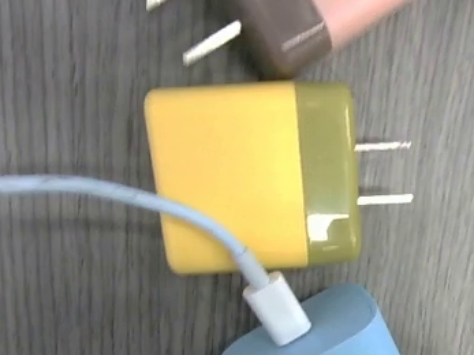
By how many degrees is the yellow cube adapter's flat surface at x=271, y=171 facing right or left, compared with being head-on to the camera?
3 degrees right
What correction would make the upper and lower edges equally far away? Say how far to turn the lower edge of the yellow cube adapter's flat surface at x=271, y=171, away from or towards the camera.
turn it 2 degrees away from the camera
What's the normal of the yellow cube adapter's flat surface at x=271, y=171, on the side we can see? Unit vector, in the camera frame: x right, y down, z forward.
(-0.01, -0.03, -1.00)
